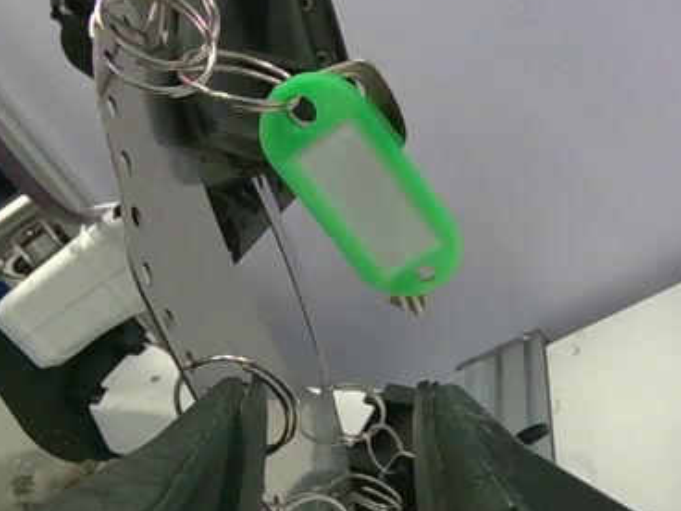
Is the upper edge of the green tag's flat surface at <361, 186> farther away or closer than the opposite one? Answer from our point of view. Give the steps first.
Normal (right, down, forward): [-0.21, 0.43, -0.88]
Result: Closer.
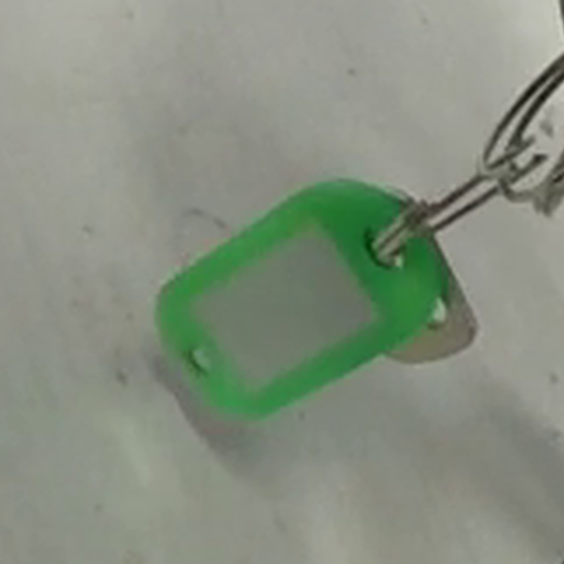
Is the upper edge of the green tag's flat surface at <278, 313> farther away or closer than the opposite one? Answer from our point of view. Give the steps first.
Normal (right, down, forward): [-0.53, 0.46, -0.71]
Result: Closer.
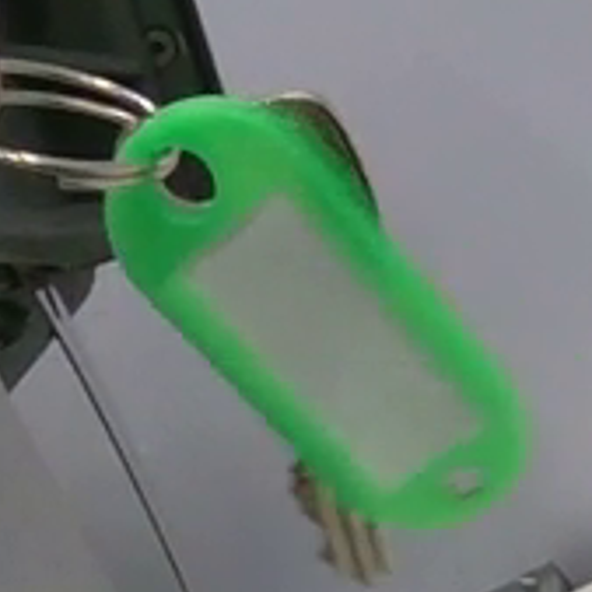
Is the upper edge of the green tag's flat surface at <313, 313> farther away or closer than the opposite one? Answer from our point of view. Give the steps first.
Normal (right, down, forward): [-0.15, 0.37, -0.92]
Result: Closer.
